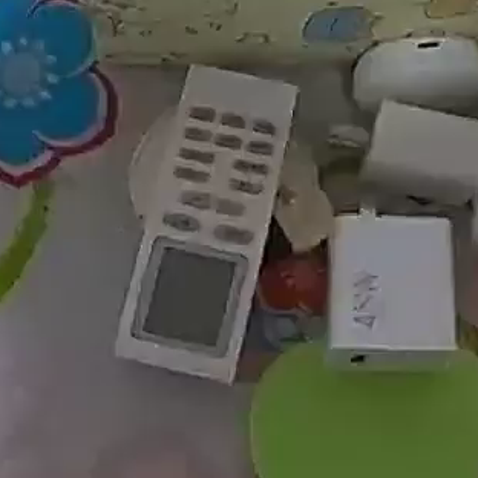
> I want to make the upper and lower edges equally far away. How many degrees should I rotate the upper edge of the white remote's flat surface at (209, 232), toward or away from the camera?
turn it 13° toward the camera
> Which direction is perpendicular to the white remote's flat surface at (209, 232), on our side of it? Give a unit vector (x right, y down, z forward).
(0.01, -0.22, -0.98)
